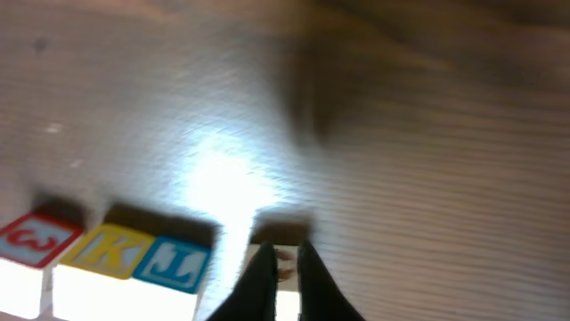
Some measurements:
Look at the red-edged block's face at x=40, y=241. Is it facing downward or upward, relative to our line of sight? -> Upward
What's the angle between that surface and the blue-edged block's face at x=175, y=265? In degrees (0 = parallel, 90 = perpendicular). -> 3°
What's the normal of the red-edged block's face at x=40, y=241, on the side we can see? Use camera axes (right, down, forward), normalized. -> (0.34, -0.85, -0.40)
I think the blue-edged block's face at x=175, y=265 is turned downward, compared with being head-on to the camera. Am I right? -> No
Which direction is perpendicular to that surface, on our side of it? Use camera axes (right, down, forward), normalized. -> (0.30, -0.85, -0.43)
